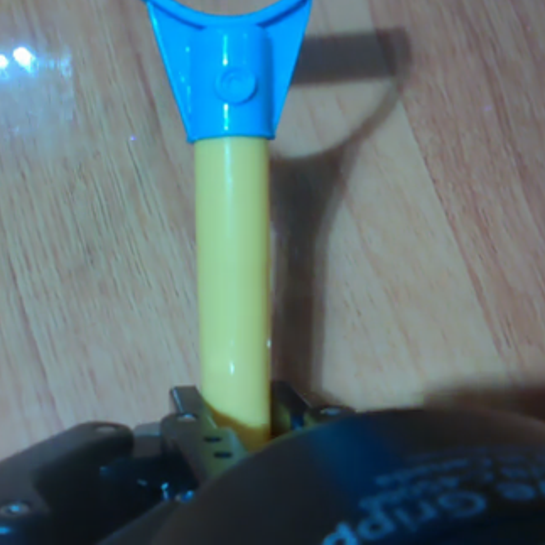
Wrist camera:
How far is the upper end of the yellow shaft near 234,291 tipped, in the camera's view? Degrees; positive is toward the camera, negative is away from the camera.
2
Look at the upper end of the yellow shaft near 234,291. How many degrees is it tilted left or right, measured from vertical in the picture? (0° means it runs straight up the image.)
0°
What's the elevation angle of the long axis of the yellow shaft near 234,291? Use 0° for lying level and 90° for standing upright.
17°
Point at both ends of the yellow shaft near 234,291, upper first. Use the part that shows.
234,137 and 234,449
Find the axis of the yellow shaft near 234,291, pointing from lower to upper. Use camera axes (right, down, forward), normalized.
[0.00, -1.00, -0.01]
